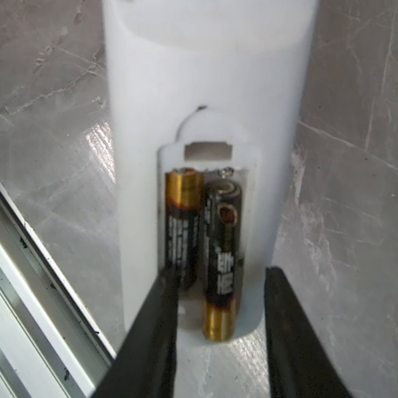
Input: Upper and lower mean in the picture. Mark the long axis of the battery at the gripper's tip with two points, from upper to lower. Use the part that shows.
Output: 223,179 and 218,341
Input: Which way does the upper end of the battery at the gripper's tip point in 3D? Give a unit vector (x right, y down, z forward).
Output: x=0.01, y=-0.90, z=-0.43
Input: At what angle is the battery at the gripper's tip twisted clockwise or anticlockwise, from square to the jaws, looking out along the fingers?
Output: clockwise by 2 degrees
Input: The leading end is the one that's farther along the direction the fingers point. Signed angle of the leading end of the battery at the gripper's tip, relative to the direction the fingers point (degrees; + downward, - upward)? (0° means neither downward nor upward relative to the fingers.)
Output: -73
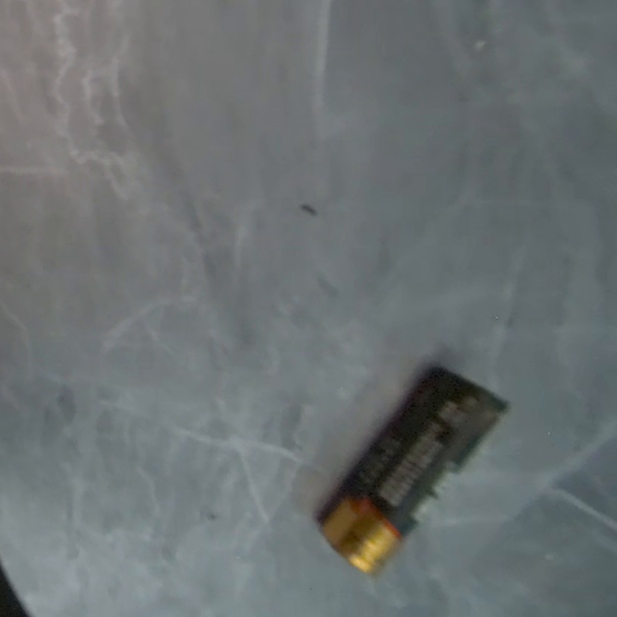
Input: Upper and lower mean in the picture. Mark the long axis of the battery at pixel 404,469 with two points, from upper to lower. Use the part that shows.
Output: 468,380 and 342,555
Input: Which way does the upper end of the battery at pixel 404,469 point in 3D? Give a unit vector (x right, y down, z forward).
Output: x=0.51, y=-0.86, z=-0.02
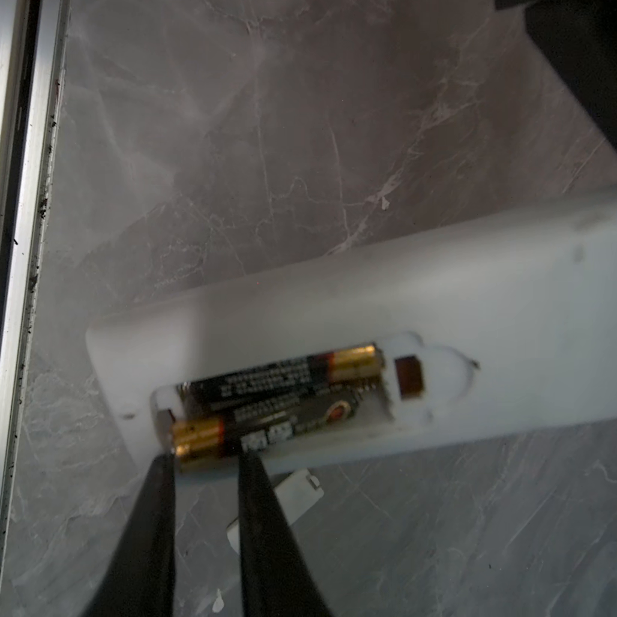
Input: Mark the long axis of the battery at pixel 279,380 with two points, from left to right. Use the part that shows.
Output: 179,402 and 383,358
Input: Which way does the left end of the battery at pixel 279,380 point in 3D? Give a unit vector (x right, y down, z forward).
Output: x=-0.97, y=0.25, z=0.07
